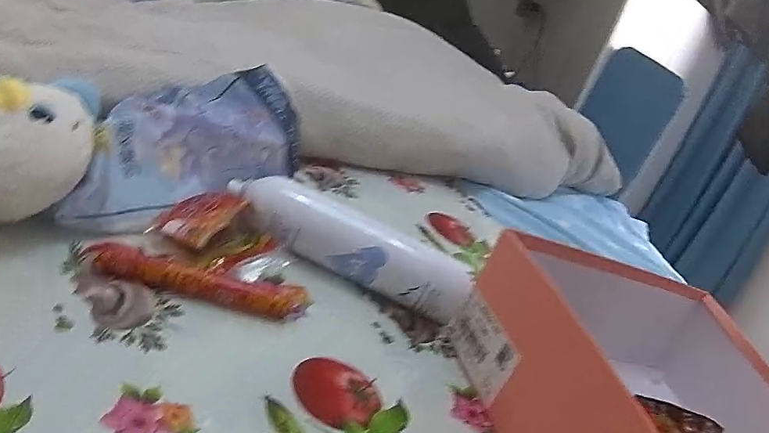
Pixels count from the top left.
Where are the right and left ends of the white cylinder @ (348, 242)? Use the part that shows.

(461, 308) and (232, 179)

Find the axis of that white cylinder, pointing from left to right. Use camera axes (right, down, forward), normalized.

x=0.87, y=0.49, z=0.01

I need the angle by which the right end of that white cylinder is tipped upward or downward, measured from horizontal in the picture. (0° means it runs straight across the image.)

29° downward.

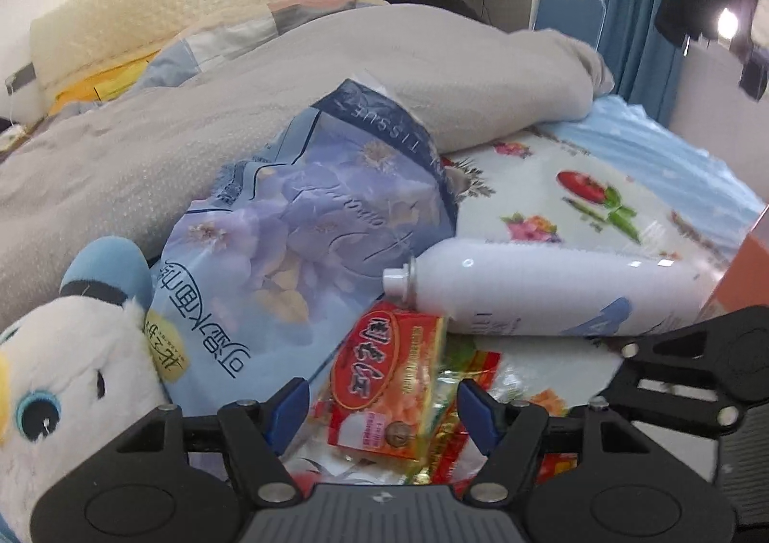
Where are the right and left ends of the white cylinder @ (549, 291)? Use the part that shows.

(710, 304) and (383, 280)

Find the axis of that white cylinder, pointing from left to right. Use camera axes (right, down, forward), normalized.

x=1.00, y=0.05, z=-0.03

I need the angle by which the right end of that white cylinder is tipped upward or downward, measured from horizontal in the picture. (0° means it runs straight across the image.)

4° downward.

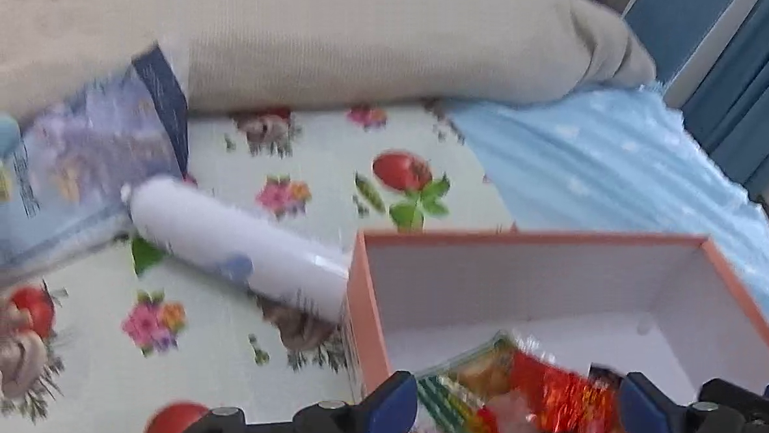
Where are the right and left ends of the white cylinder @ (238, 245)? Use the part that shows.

(351, 297) and (130, 190)

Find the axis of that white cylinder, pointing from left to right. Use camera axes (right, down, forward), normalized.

x=0.91, y=0.40, z=-0.09

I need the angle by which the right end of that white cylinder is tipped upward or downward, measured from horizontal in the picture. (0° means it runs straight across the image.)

26° downward.

